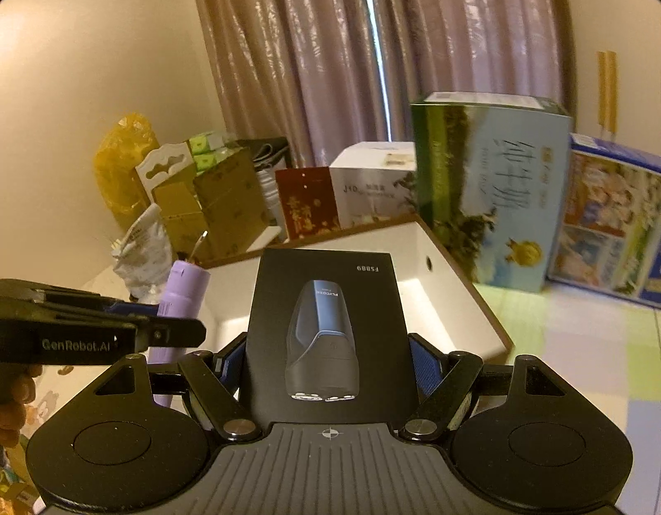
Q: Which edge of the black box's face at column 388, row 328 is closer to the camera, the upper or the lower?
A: The lower edge
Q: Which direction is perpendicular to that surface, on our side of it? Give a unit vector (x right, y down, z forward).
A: [0.01, -0.69, -0.72]
